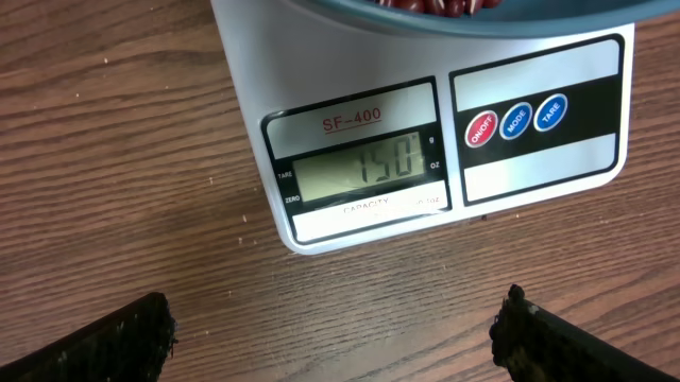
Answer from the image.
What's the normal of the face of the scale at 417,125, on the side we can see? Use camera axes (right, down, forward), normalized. (0.06, 0.30, -0.95)
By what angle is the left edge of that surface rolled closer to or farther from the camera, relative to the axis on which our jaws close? Closer by 4 degrees.
